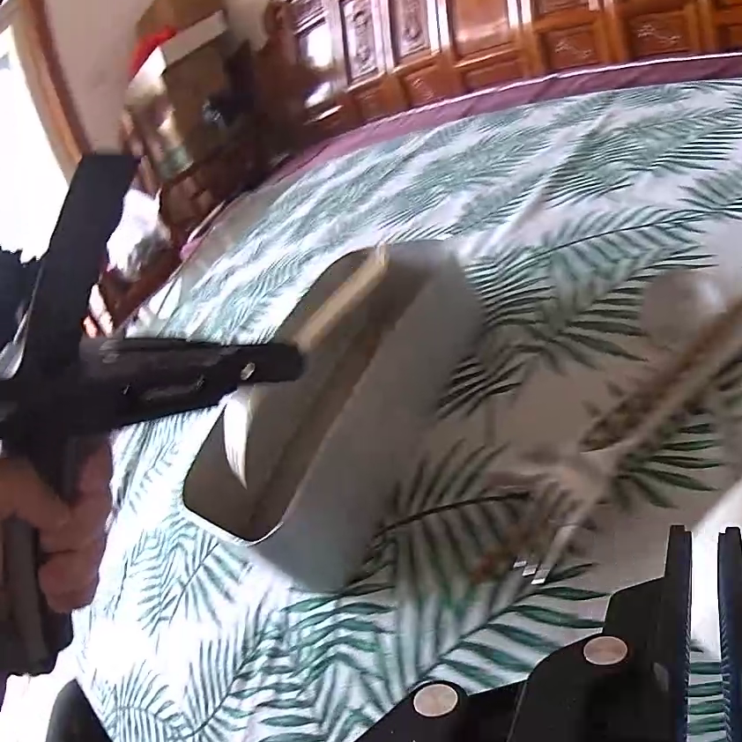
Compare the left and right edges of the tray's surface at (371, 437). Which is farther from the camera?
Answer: Right.
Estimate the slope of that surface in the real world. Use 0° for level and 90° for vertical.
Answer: 88 degrees.
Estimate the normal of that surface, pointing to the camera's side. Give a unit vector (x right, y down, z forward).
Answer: (0.69, 0.05, -0.72)
